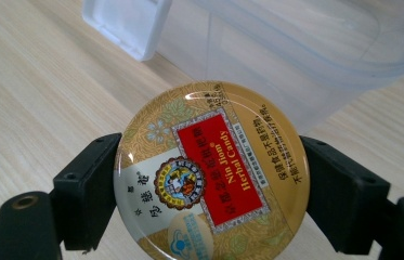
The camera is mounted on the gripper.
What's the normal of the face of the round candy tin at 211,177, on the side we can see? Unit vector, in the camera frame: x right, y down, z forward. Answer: (0.05, -0.23, -0.97)
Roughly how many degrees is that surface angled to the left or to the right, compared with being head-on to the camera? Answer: 5° right
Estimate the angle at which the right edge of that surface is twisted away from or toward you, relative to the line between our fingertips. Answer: 2° toward
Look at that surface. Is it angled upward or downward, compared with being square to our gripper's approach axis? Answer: Up
